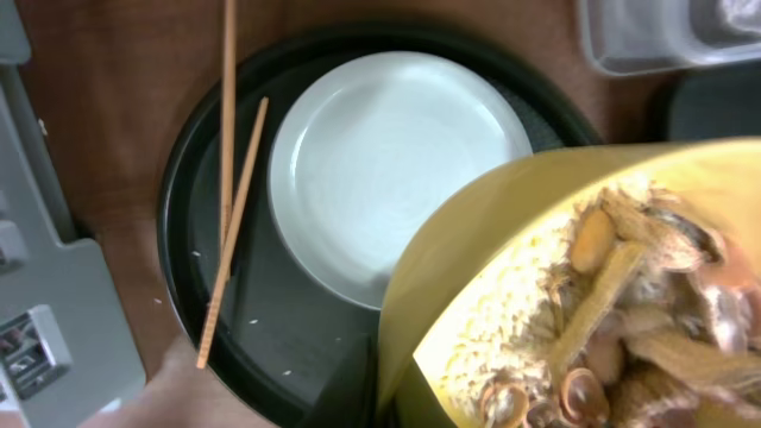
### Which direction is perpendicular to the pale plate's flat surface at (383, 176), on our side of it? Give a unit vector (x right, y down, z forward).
x=-0.14, y=0.29, z=-0.95

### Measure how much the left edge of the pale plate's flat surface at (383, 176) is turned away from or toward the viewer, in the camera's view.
Away by 8 degrees

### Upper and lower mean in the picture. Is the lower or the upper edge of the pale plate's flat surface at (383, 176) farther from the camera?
Lower

